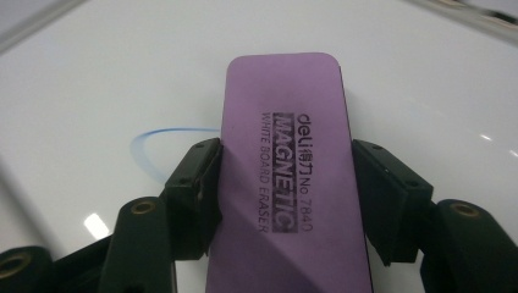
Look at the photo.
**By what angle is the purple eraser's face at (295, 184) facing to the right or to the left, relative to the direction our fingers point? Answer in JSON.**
{"direction": "left", "degrees": 6}

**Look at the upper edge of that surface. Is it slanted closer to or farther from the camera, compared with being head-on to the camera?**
Farther.

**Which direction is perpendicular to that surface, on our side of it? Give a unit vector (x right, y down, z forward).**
[-0.08, -0.38, -0.92]

